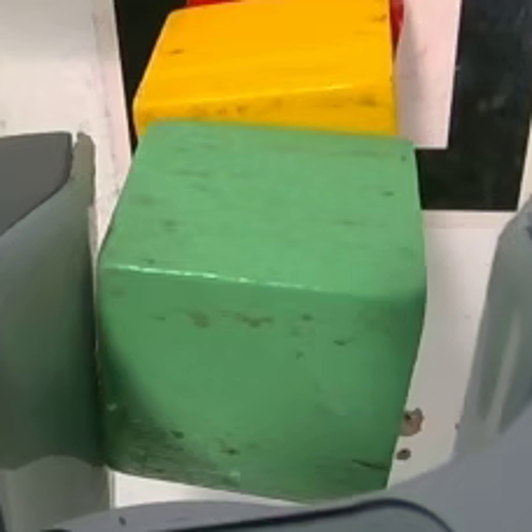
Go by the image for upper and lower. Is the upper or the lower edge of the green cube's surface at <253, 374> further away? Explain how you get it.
Normal (right, down, forward): [-0.07, 0.49, -0.87]
Result: lower
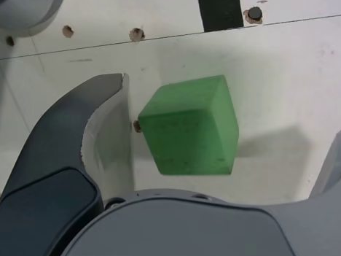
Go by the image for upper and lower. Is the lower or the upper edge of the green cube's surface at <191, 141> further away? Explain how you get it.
Normal (right, down, forward): [-0.30, 0.54, -0.79]
Result: lower
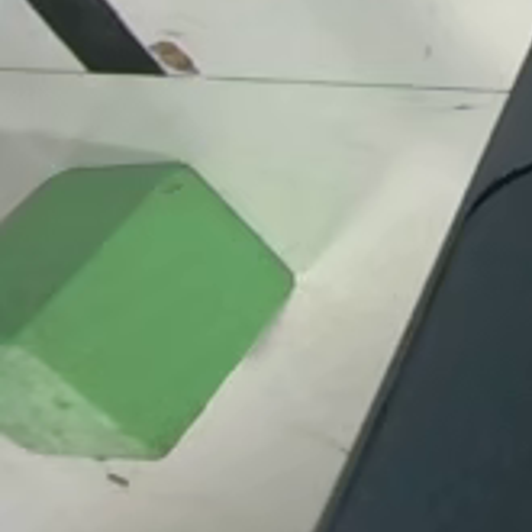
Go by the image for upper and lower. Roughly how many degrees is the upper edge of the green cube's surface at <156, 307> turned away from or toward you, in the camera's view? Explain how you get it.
Normal (right, down, forward): [0.61, 0.02, -0.79]
Result: toward by 3 degrees
